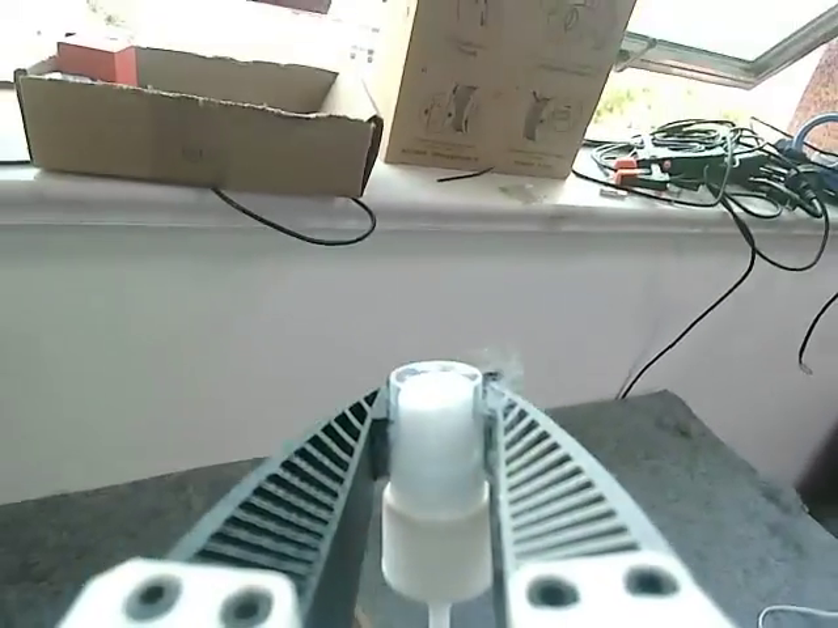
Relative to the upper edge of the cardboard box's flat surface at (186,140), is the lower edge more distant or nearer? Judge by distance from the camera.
More distant

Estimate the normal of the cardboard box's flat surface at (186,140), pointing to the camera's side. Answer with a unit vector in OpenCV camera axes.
x=0.17, y=0.67, z=-0.72

